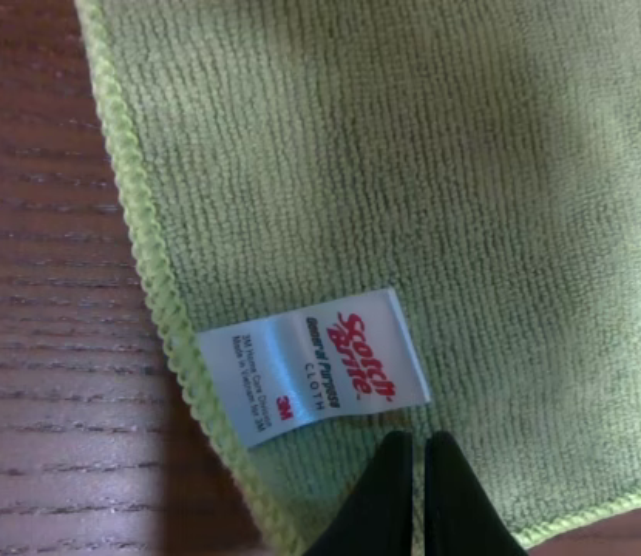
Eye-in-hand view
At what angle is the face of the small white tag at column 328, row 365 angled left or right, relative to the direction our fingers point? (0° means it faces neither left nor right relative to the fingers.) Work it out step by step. Normal (right, down, forward): [0.05, 0.01, -1.00]
Fingers: [0.17, -0.44, 0.88]
Result: right by 15 degrees
